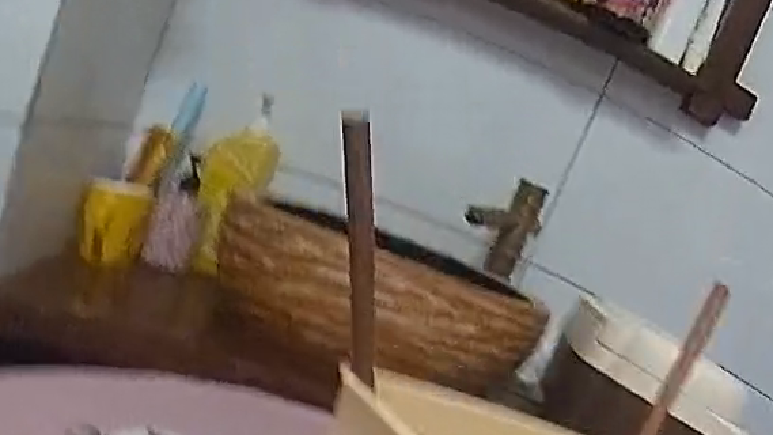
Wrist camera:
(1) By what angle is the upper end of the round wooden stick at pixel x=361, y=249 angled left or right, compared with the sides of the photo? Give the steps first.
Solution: Ends: upper x=355, y=112; lower x=364, y=388
Result: 2 deg left
